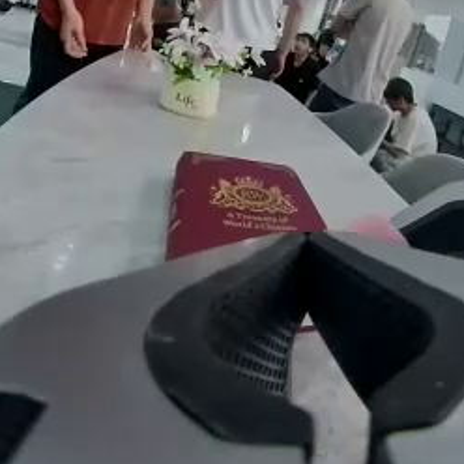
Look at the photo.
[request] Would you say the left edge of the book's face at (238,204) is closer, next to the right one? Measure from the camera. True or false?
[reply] True.
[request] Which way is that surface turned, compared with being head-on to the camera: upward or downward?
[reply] Upward.
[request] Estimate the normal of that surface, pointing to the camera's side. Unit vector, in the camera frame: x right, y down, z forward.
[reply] [0.21, -0.71, -0.68]
